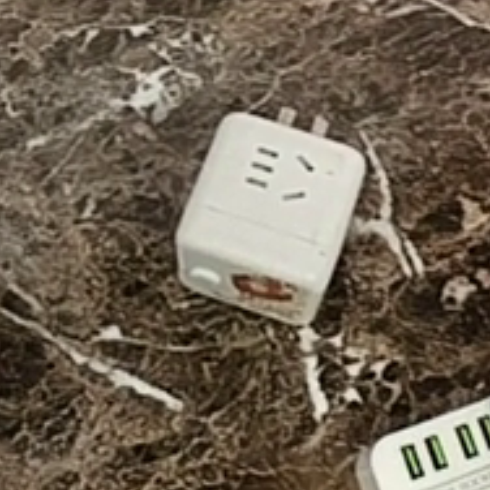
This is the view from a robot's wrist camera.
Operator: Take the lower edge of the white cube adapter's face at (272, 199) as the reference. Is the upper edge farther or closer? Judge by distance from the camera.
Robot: Farther.
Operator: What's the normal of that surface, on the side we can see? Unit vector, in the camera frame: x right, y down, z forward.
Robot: (0.02, -0.36, -0.93)
